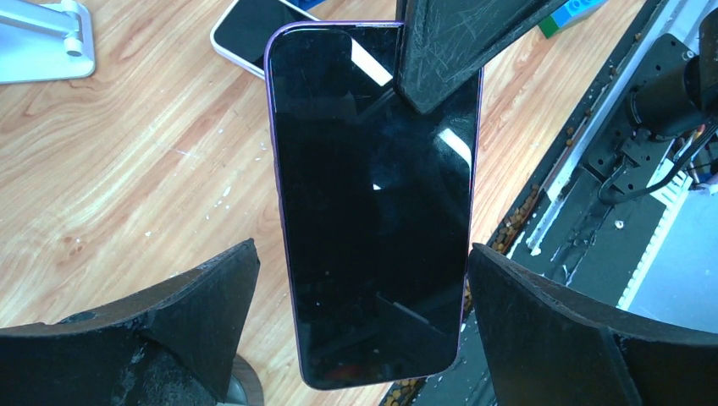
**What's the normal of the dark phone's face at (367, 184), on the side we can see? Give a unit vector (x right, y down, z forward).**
[0.09, 0.31, -0.95]

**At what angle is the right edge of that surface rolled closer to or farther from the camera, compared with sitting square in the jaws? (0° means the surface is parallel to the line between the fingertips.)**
6° farther.

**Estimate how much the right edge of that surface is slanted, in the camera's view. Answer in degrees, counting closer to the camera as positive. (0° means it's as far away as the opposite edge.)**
-7

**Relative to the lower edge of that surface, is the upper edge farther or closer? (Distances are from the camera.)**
Closer.

